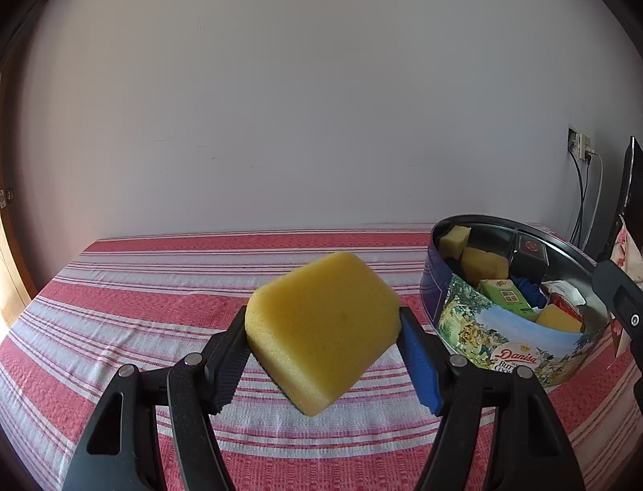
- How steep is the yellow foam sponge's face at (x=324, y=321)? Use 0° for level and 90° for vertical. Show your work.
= Normal (right, down, forward): (0.39, -0.63, -0.68)
Up: (-0.01, -0.90, -0.44)
Result: 31 deg
